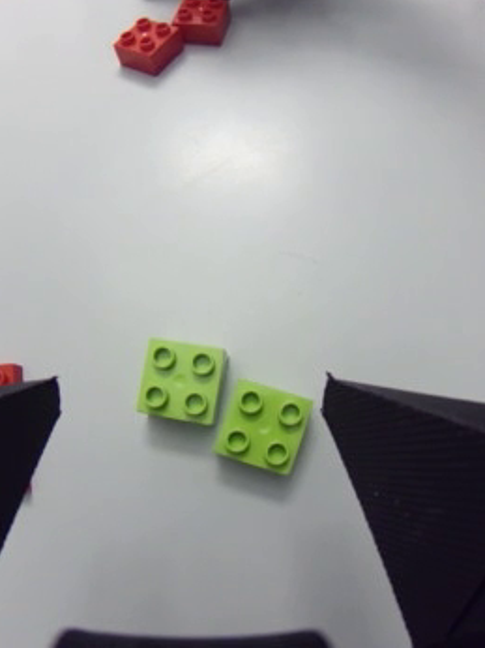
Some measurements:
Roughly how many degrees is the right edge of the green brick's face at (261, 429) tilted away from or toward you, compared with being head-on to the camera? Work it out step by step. Normal (right, down, forward): [0.01, -0.19, -0.98]
Result: 3 degrees away
